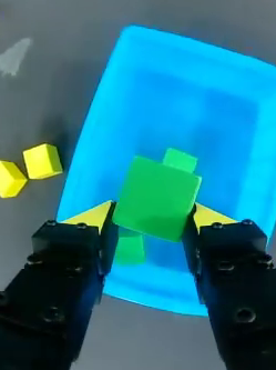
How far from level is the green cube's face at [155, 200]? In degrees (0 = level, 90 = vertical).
4 degrees
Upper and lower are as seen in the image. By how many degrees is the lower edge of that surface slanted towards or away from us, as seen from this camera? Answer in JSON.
{"direction": "away", "degrees": 4}
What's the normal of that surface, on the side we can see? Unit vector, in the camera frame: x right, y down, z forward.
x=-0.09, y=0.00, z=-1.00
